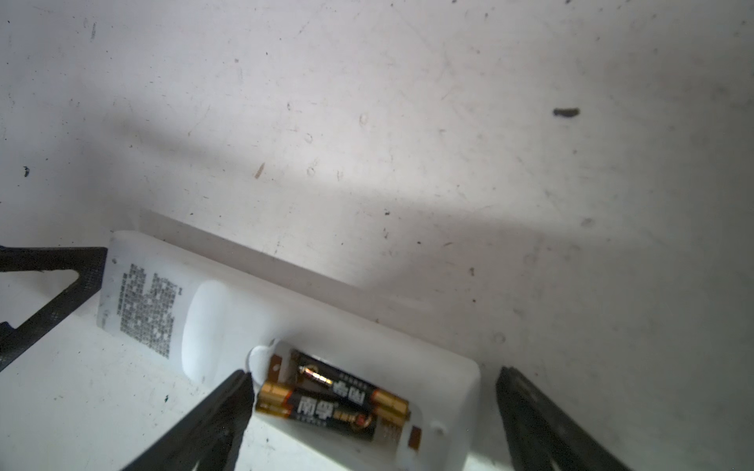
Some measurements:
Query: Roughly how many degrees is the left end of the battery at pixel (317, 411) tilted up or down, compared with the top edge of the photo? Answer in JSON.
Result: {"direction": "up", "degrees": 18}
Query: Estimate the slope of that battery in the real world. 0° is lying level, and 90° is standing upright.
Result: 16 deg
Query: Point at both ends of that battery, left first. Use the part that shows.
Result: (259, 392) and (376, 429)
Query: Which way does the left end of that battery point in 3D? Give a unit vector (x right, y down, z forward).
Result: x=-0.96, y=-0.29, z=-0.02
